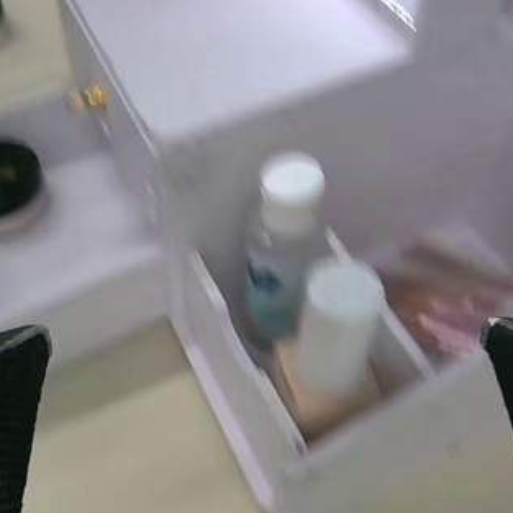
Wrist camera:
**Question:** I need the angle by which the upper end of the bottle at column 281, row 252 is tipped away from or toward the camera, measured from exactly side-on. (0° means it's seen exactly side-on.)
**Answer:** 42° toward

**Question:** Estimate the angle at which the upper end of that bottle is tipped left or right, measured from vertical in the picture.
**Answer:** 11° right

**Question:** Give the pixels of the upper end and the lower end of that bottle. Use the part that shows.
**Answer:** column 299, row 153 and column 262, row 349

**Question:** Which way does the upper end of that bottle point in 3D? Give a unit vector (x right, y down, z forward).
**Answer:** [0.11, -0.74, -0.66]

